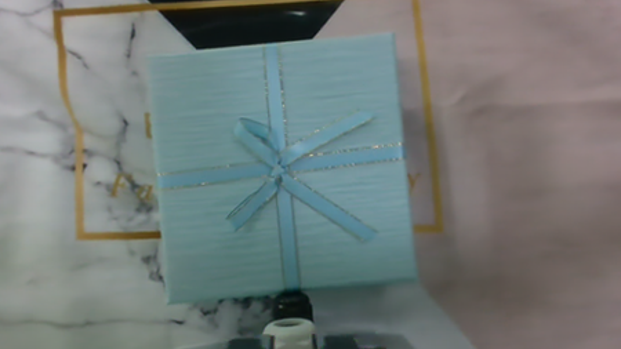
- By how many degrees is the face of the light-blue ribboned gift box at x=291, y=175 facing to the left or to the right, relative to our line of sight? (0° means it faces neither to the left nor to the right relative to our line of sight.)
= 2 degrees left.
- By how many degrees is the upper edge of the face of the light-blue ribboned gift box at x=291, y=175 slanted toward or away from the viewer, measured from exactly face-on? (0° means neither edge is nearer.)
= 2 degrees away.
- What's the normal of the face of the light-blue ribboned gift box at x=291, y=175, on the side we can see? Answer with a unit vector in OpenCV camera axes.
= [0.00, -0.03, -1.00]
